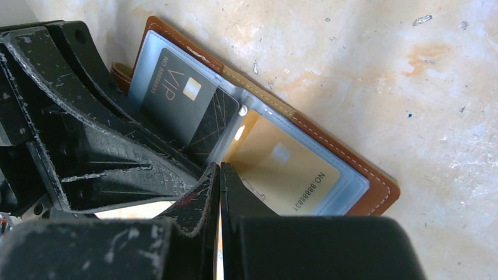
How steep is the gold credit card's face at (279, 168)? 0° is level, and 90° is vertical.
1 degree
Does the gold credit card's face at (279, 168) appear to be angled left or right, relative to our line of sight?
left
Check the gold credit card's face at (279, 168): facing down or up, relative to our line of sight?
down
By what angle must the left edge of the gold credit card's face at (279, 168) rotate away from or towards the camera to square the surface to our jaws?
turn it towards the camera by 29 degrees
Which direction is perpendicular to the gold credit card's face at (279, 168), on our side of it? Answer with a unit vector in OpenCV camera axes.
(-0.42, 0.24, -0.88)
